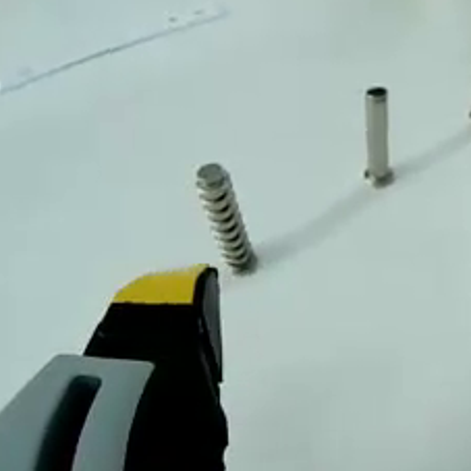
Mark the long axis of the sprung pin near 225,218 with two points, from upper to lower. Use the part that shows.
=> 207,163 and 245,271
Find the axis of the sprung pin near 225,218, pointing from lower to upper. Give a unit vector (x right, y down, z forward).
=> (-0.22, -0.67, -0.71)
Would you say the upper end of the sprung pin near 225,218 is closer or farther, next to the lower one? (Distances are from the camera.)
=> closer
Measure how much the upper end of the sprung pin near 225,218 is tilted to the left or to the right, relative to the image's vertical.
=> 19 degrees left
